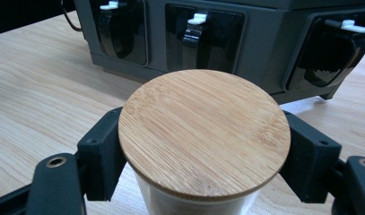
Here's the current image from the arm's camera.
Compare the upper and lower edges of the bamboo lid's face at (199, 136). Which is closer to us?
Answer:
The lower edge.
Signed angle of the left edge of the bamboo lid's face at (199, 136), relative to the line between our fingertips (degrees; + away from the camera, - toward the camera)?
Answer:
2
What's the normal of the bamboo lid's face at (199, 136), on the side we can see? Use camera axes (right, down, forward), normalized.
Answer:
(-0.01, -0.72, -0.69)
